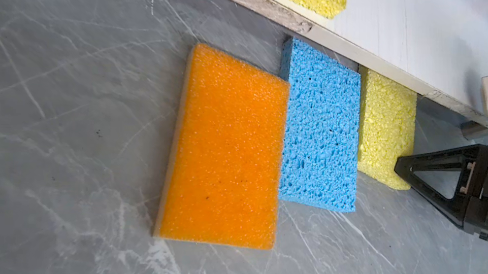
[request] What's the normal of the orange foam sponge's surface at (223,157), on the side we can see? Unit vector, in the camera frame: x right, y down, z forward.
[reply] (0.45, -0.23, -0.87)
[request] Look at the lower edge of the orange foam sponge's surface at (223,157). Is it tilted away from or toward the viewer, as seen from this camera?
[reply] Toward the viewer
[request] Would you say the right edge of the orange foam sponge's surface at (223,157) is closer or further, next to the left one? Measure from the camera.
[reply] Further
